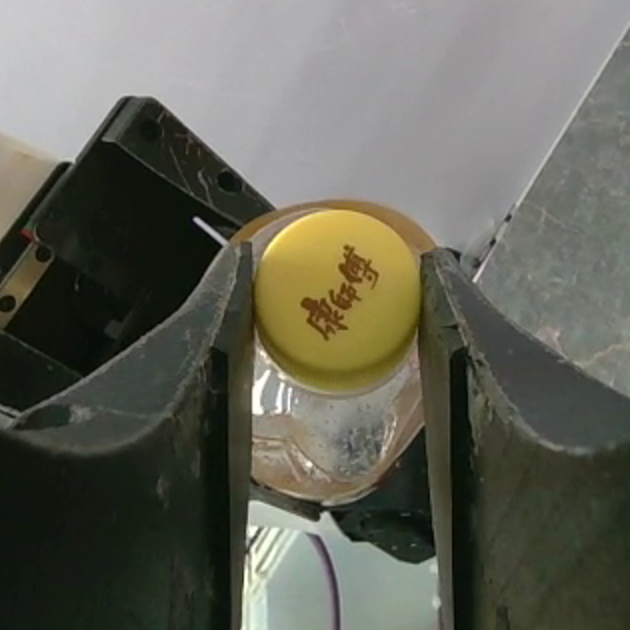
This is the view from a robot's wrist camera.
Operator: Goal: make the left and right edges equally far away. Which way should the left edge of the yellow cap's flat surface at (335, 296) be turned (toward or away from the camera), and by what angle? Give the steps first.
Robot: Normal (right, down, forward): x=-0.01, y=-0.10, z=-0.99
Result: Turn it 1° away from the camera
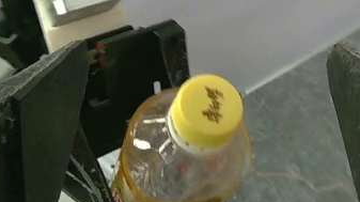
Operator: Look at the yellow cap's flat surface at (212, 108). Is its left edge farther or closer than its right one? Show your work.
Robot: Normal (right, down, forward): x=0.12, y=-0.37, z=-0.92
Result: Closer
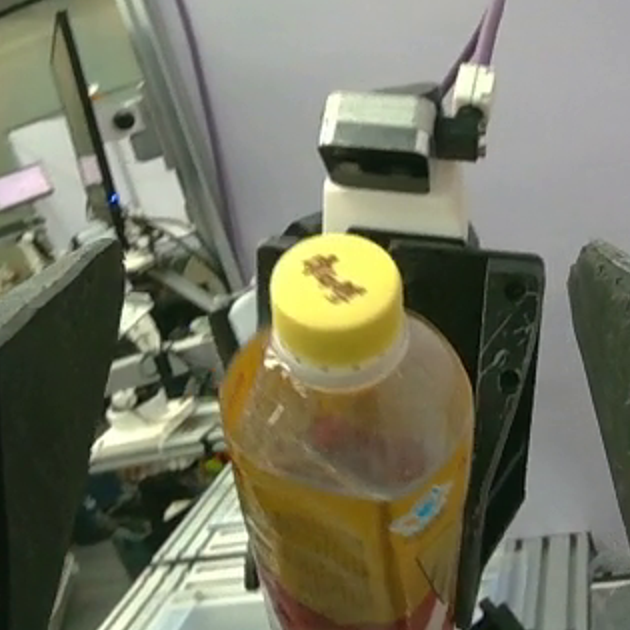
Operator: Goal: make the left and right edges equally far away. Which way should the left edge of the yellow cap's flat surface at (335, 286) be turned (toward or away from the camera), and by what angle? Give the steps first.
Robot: Normal (right, down, forward): x=-0.10, y=-0.61, z=-0.79
Result: Turn it 6° toward the camera
